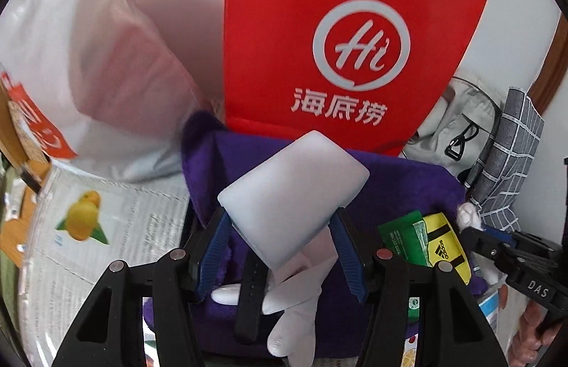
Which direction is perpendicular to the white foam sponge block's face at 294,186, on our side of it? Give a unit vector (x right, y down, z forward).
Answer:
x=0.08, y=-0.47, z=-0.88
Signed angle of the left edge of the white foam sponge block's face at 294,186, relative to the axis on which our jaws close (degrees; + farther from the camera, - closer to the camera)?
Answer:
-3
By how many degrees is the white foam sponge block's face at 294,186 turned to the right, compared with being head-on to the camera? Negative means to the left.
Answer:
8
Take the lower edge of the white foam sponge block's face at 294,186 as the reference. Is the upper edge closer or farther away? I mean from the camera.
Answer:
Farther away.
